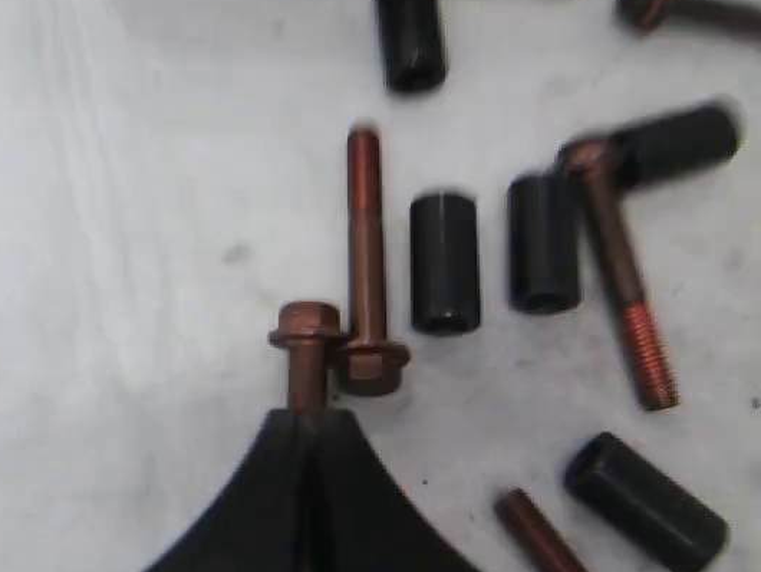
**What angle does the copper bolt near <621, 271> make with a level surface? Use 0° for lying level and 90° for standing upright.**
9°

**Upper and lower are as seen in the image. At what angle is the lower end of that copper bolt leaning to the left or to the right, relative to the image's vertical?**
16° right

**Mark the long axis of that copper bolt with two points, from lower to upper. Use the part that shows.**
<660, 409> and <584, 139>

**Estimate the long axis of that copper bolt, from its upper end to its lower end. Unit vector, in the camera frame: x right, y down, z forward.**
x=0.24, y=0.97, z=-0.04

